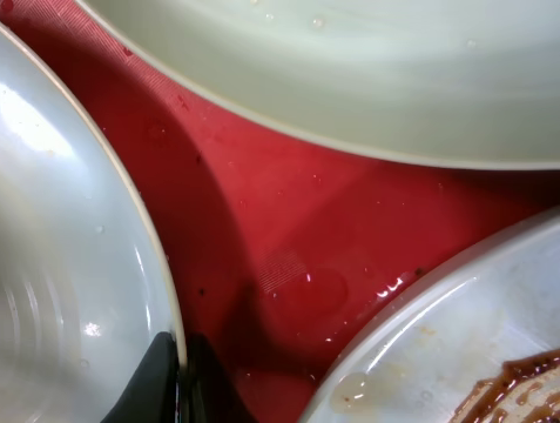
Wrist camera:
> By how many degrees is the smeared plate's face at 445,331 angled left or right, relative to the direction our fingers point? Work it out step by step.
Normal (right, down, forward): [0.05, 0.29, -0.95]
Fingers: [-0.22, -0.42, 0.88]
Result: Left by 10 deg.
